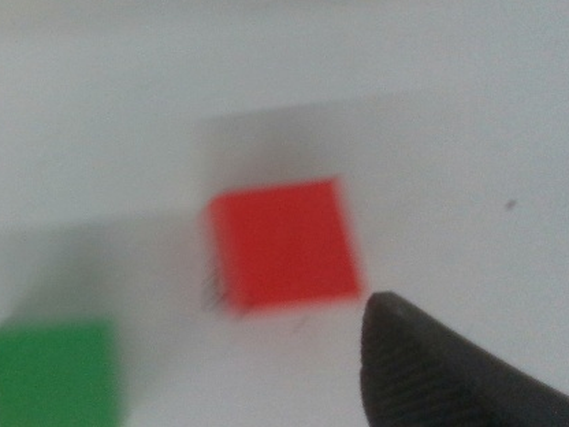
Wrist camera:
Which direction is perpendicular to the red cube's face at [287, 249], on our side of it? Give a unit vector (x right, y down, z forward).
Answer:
[0.15, -0.21, -0.97]
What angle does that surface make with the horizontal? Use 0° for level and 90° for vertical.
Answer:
8°
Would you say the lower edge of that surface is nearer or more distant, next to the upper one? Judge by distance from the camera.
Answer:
nearer
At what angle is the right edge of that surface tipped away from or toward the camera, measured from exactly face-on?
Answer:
away from the camera by 9°
